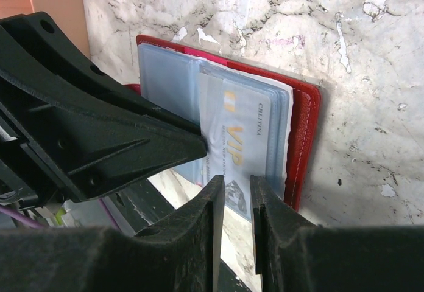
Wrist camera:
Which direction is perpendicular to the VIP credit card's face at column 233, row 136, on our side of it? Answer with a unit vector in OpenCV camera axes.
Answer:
x=-0.76, y=0.32, z=-0.57
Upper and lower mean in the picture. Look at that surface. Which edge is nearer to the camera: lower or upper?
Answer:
upper
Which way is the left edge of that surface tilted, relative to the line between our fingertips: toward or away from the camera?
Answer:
away
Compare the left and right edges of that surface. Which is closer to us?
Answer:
right
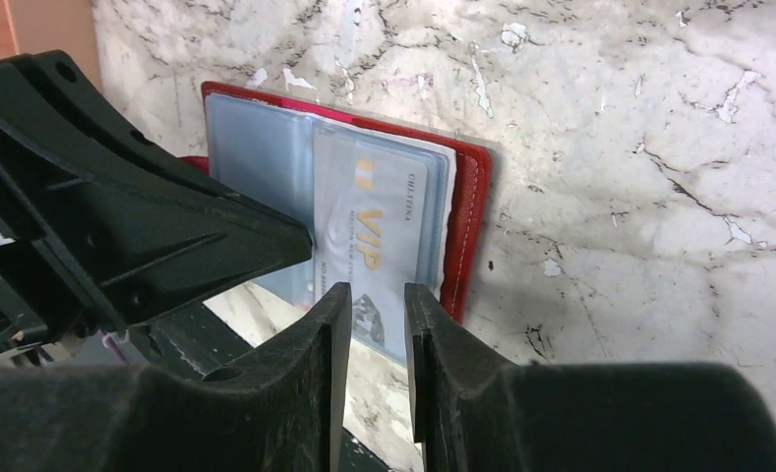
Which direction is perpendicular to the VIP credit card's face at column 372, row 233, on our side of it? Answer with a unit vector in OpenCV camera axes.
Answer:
x=-0.60, y=0.31, z=-0.74
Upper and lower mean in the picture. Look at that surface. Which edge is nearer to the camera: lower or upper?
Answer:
upper
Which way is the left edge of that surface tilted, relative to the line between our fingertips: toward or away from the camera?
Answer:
away
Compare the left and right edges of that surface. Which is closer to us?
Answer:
right
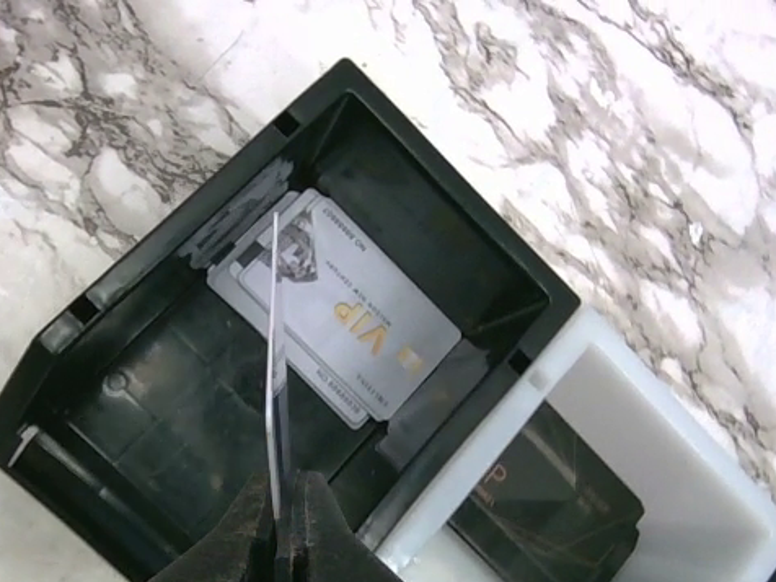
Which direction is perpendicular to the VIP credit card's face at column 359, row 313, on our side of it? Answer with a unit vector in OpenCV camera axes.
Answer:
x=0.31, y=-0.22, z=-0.92
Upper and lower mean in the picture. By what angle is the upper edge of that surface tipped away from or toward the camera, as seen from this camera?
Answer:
12 degrees away
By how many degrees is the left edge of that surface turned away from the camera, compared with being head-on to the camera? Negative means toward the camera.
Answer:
-16
